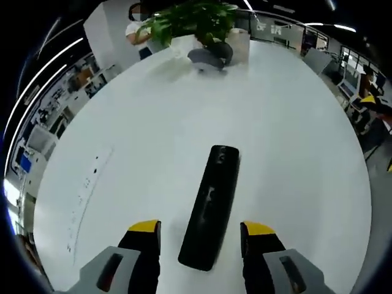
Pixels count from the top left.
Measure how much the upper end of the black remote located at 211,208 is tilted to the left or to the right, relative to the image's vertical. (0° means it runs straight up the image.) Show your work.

Ends: upper 226,145; lower 194,268
Result: Right by 15°.

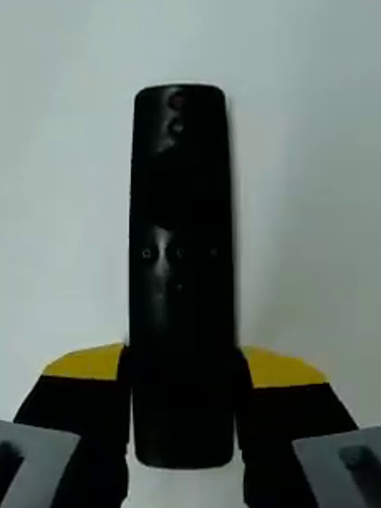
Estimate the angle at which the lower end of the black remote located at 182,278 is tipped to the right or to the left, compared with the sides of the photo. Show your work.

Ends: lower 183,468; upper 182,85
Result: 0°.

